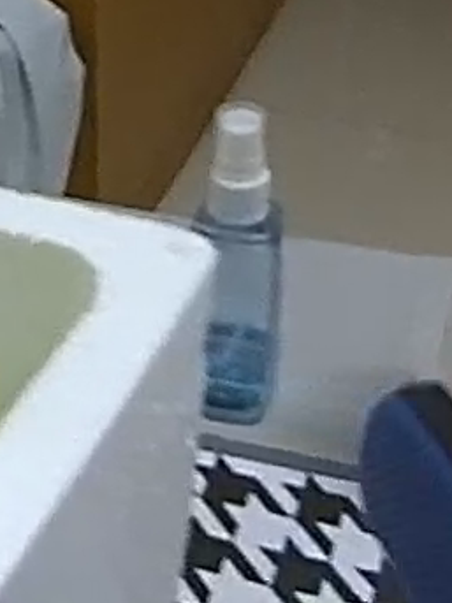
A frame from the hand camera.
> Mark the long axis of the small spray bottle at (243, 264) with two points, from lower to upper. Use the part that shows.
(245, 424) and (237, 104)
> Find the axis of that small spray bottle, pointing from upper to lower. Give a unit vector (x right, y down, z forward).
(0.03, 0.85, 0.52)
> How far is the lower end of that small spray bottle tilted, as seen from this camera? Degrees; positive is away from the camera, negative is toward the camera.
30
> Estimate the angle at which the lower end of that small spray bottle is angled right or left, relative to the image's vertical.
right by 1 degree
